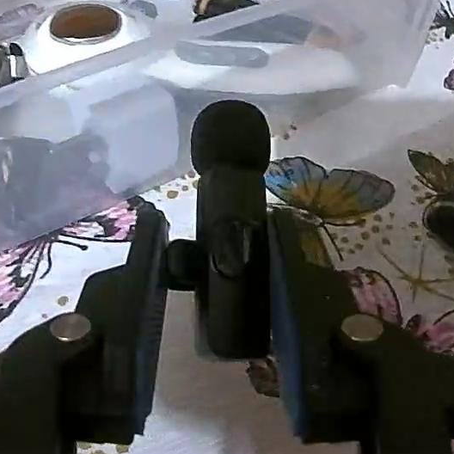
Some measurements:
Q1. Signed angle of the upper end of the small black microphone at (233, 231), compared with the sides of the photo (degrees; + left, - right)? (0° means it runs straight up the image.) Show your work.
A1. Ends: upper (230, 100); lower (234, 361)
Result: 1

